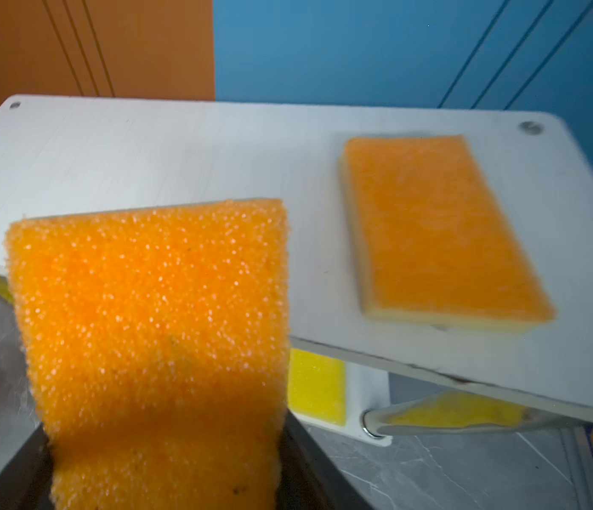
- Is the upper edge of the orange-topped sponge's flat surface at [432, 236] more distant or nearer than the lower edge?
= More distant
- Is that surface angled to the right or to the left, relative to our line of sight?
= To the right
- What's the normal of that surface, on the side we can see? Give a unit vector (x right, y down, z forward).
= [0.19, -0.51, -0.84]
